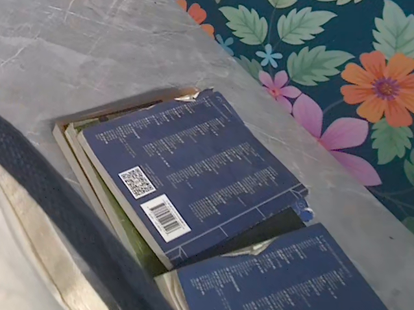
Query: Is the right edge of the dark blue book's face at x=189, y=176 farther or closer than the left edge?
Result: Farther.
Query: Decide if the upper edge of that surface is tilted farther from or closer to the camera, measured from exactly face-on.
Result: Farther from the camera.
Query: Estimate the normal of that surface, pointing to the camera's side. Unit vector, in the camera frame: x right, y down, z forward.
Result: x=0.51, y=-0.55, z=-0.67
